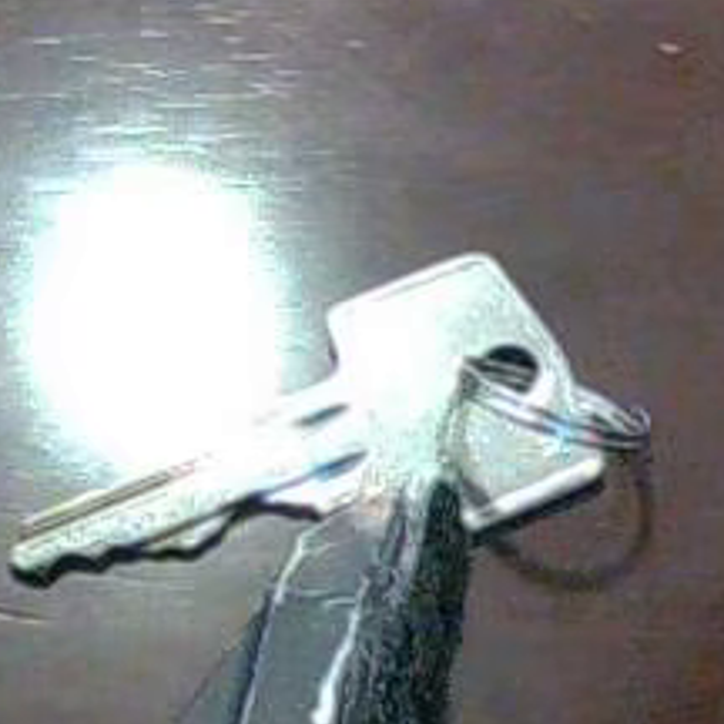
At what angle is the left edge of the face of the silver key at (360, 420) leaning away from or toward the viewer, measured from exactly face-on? Toward by 3°
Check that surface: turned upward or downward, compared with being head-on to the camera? Up
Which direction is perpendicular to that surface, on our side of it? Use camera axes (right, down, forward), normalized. x=0.04, y=-0.51, z=-0.86
